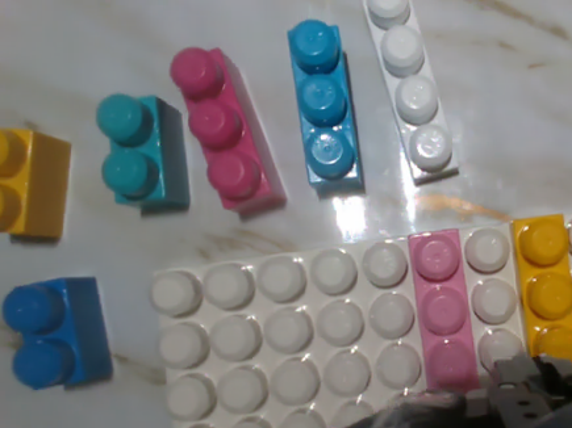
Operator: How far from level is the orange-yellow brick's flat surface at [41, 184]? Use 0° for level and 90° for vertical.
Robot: 81 deg.
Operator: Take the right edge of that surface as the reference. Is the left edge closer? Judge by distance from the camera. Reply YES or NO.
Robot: YES
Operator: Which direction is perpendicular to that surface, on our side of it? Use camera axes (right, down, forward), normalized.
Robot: x=0.93, y=0.03, z=-0.37
